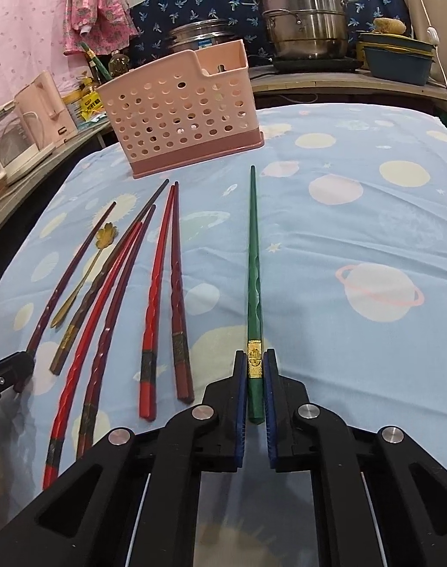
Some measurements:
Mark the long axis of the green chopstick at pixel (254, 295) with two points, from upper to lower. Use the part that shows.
(252, 165) and (256, 424)

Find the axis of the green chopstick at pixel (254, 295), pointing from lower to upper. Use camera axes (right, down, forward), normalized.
x=0.07, y=-0.73, z=0.68

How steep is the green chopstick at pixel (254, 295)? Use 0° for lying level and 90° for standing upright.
3°

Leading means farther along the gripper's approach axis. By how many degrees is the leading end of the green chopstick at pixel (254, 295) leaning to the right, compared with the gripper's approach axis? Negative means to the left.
-1

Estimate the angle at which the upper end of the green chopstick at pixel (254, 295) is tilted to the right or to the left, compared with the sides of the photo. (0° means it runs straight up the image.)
1° to the left

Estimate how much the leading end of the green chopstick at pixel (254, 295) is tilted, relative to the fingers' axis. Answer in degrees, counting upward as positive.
34

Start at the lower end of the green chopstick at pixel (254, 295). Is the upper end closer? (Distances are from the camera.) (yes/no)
no

